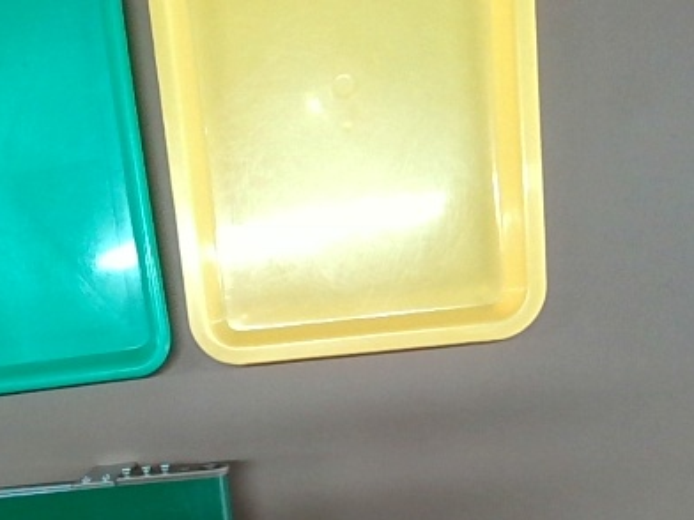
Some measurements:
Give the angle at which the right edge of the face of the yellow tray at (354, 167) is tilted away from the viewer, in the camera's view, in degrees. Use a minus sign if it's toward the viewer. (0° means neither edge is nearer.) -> 2
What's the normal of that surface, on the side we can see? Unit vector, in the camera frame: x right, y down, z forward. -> x=0.03, y=-0.06, z=-1.00
